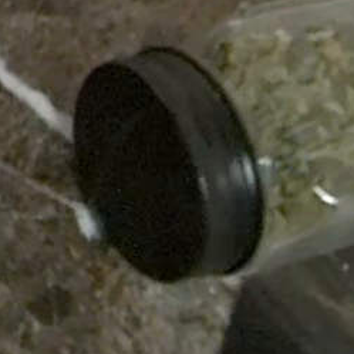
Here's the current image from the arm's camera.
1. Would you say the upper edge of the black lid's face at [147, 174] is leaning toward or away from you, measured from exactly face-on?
Toward
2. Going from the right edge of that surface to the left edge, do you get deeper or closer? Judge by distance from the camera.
Deeper
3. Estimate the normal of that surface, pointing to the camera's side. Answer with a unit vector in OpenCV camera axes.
(-0.78, 0.26, -0.58)
